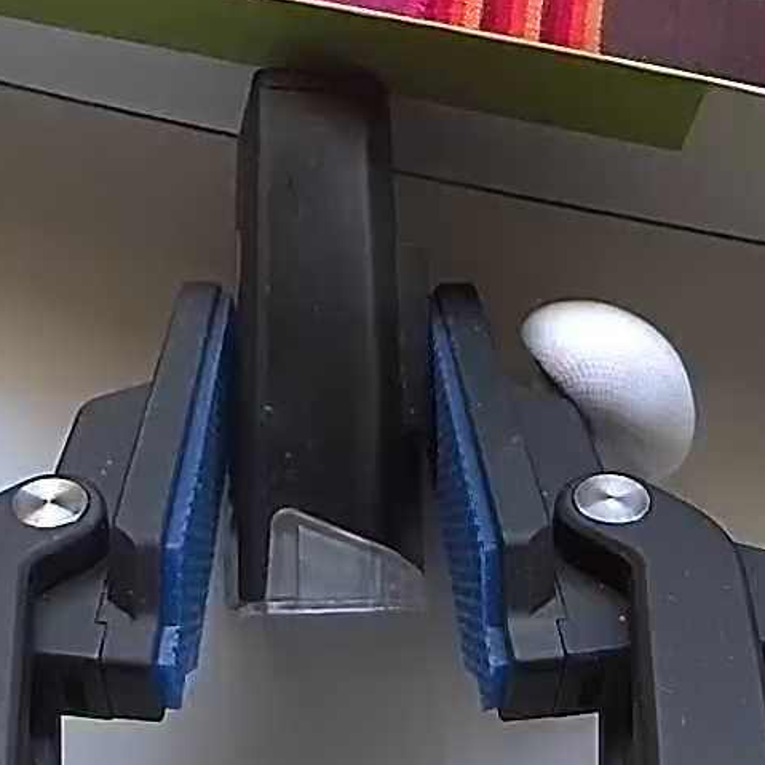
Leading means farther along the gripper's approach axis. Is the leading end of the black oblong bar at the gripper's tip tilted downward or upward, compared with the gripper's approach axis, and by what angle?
40 degrees up

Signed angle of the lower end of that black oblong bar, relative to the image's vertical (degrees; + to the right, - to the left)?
1

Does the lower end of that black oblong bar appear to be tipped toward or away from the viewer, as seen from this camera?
Toward

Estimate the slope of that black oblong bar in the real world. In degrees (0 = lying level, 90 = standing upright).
1 degree

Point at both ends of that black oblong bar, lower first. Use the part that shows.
x=327, y=606 and x=319, y=67

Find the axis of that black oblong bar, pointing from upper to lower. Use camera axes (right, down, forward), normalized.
(0.04, 0.96, -0.28)

